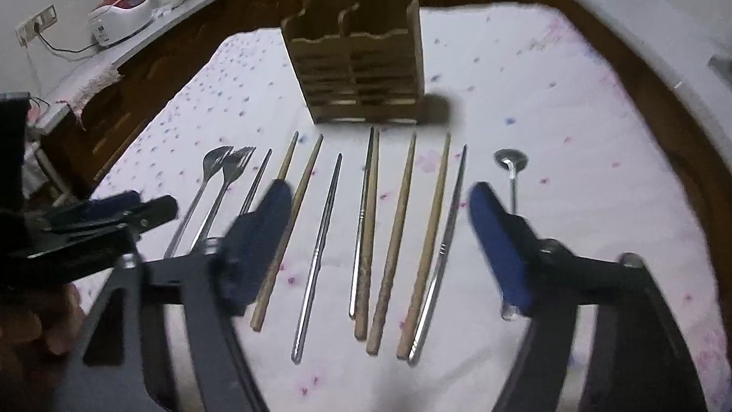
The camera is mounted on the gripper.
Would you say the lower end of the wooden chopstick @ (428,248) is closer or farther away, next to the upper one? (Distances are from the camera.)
closer
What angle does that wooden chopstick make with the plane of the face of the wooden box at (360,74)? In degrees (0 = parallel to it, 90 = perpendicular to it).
85 deg
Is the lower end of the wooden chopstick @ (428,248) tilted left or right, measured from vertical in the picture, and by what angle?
12 deg left
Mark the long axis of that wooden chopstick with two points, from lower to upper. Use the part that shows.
(401,359) and (448,133)
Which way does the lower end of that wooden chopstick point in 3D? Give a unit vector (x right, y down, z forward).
x=-0.29, y=0.80, z=-0.52
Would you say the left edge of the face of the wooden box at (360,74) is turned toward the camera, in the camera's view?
no
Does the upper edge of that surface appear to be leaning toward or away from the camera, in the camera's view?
toward
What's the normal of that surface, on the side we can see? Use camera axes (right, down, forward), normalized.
x=-0.21, y=0.81, z=-0.54
